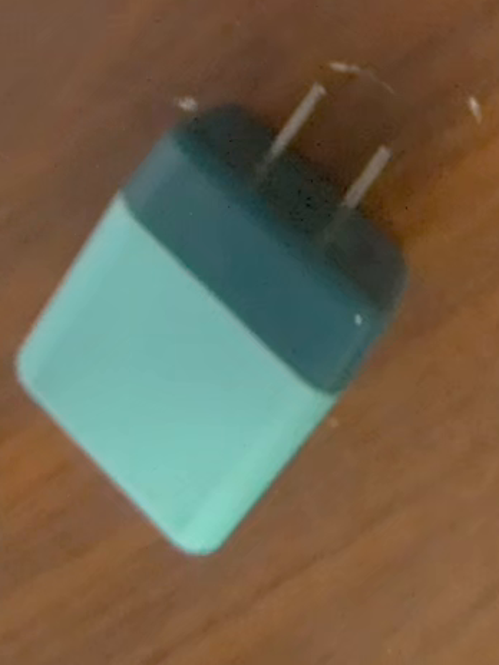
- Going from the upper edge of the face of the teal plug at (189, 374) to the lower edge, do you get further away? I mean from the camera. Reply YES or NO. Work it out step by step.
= Normal (right, down, forward): [-0.30, 0.36, -0.88]
Result: YES
